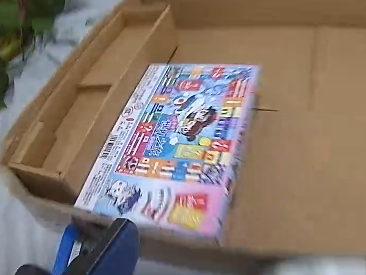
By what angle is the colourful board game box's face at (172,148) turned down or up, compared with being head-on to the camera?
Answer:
Up by 40°.
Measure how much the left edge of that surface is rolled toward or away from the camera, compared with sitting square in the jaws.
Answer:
Away from the camera by 4°.
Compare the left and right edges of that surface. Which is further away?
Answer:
The left edge.
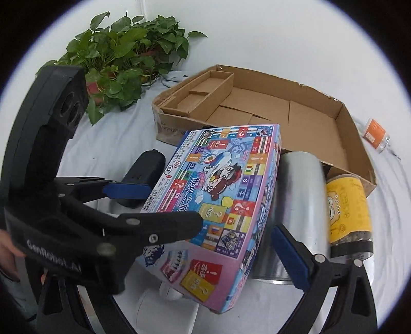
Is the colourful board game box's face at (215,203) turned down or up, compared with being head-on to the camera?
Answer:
Up.
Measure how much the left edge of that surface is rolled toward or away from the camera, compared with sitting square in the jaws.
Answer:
Away from the camera by 21°.
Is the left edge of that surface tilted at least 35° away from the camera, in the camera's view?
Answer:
No.
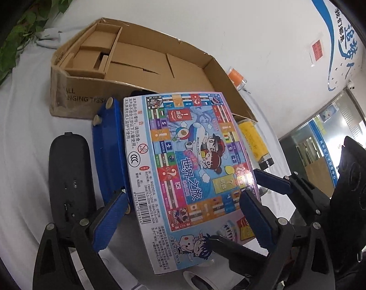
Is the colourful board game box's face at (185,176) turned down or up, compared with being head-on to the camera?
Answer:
Up.
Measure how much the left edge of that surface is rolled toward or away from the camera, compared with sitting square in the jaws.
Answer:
Toward the camera by 13°.
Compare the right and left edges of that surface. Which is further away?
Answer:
The right edge.
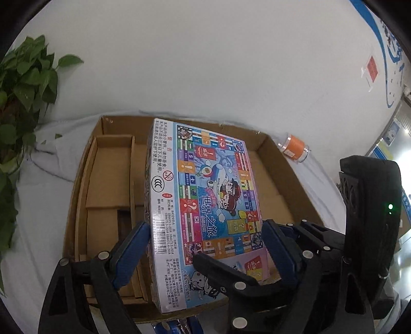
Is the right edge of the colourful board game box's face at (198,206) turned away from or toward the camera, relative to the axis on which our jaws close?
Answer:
Away from the camera.
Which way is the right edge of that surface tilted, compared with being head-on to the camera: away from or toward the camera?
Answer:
Away from the camera.
